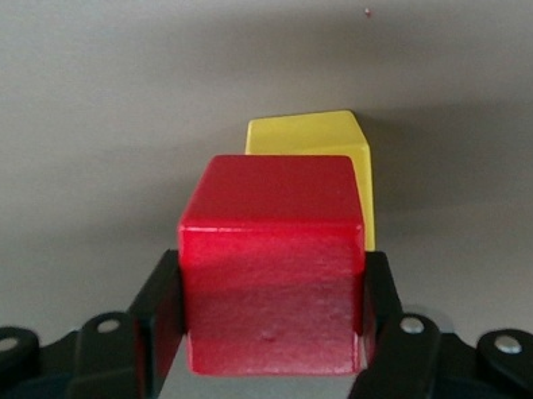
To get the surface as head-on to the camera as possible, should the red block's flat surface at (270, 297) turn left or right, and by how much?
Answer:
Turn it 4° right.
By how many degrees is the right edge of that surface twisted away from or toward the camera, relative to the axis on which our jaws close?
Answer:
0°.
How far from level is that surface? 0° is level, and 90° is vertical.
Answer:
7°.
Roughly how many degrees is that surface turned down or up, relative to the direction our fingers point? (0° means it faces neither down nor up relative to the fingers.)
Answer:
5° down.
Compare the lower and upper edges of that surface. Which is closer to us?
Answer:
The upper edge.
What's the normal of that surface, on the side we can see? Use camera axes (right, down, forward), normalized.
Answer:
x=-0.07, y=0.38, z=-0.92
